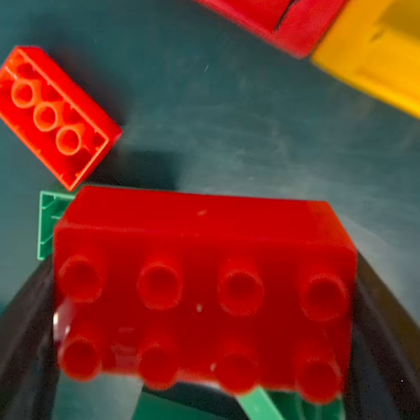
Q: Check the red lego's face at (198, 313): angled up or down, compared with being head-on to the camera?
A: Down
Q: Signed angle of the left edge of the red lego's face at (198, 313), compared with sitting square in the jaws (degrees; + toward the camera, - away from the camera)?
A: -5
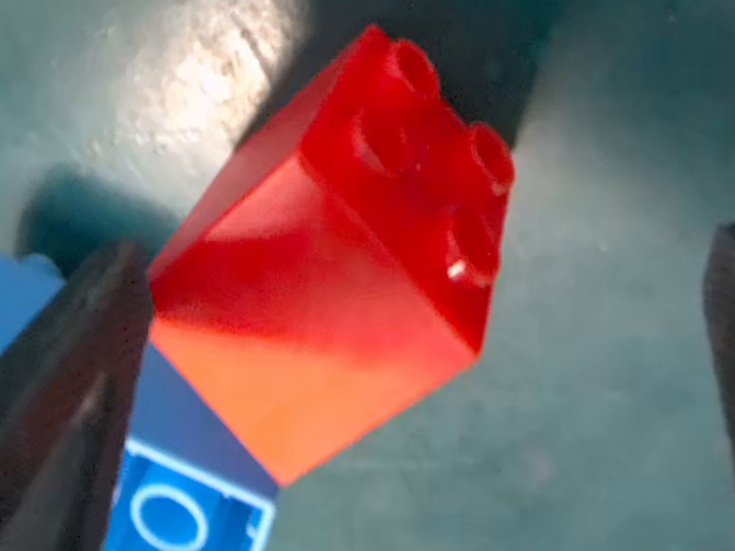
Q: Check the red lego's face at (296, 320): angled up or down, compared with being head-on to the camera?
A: Down
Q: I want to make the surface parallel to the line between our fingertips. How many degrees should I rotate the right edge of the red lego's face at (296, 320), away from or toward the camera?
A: Turn it away from the camera by 13°
